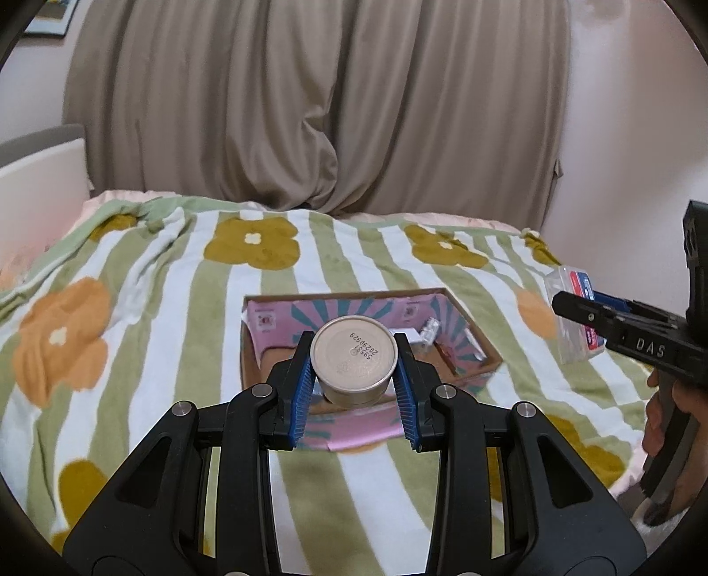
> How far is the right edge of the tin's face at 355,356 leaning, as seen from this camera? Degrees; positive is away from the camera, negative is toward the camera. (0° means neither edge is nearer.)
3
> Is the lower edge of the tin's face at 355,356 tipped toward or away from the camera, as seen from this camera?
toward the camera
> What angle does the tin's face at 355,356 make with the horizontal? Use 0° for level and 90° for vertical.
14°
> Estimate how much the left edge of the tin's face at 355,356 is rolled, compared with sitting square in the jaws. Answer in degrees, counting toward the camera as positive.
2
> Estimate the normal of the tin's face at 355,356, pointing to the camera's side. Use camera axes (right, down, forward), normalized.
x=0.04, y=-0.64, z=-0.77
